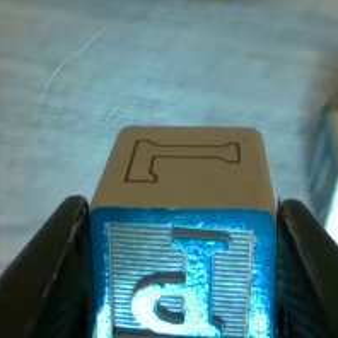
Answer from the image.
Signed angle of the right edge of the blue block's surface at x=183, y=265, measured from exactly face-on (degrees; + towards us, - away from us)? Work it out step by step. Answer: Normal (right, down, forward): x=-0.08, y=0.33, z=-0.94
Result: 4
